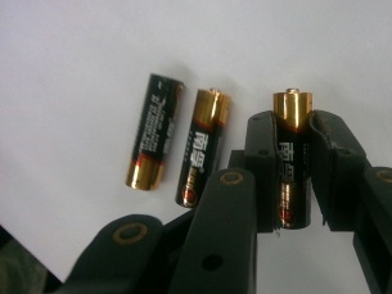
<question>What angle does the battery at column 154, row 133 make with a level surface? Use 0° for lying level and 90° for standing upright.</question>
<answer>2°</answer>
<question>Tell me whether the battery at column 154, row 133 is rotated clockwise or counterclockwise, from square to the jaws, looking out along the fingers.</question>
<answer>CW</answer>
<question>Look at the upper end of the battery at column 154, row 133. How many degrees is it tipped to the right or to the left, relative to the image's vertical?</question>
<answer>Right by 13°</answer>
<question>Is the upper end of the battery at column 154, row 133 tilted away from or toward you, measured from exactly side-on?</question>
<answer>Toward</answer>
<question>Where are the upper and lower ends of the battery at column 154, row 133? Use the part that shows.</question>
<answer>column 167, row 78 and column 141, row 190</answer>
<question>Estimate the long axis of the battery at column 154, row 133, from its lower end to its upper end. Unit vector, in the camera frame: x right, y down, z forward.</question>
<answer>[0.23, -0.95, -0.21]</answer>
